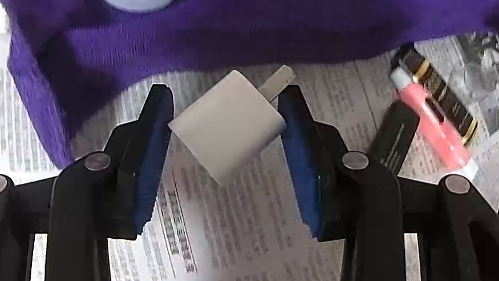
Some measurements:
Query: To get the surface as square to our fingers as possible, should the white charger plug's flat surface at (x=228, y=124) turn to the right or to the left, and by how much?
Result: turn it 1° right
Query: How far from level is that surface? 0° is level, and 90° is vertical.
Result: 11°
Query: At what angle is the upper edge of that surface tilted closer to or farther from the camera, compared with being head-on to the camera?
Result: 8° farther
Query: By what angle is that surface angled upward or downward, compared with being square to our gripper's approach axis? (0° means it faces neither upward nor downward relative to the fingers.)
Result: 43° up
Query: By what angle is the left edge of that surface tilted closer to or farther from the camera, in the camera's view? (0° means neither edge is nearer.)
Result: 0°
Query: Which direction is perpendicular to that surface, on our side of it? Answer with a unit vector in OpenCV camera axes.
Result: [0.07, -0.10, -0.99]
